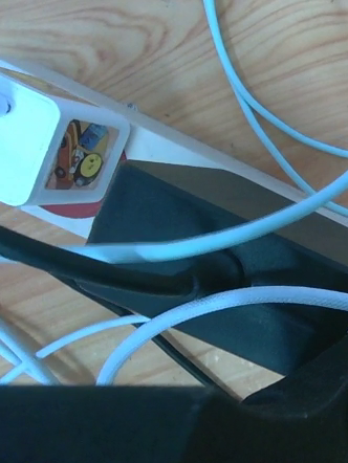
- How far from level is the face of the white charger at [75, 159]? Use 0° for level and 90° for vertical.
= 89 degrees
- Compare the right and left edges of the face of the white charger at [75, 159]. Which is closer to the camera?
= left
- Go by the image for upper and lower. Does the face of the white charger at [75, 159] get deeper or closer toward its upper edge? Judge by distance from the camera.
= closer
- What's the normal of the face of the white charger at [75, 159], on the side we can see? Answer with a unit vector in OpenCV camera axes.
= (0.83, 0.43, -0.36)
